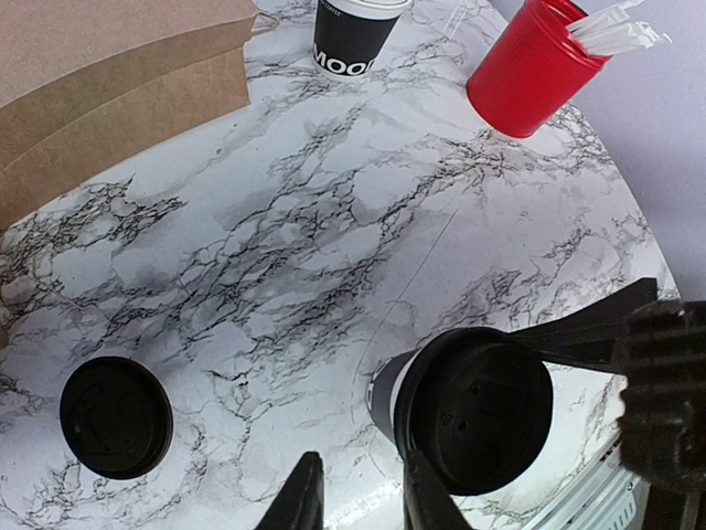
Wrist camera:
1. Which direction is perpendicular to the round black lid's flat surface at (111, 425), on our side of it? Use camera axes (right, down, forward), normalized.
[0.27, -0.33, -0.90]
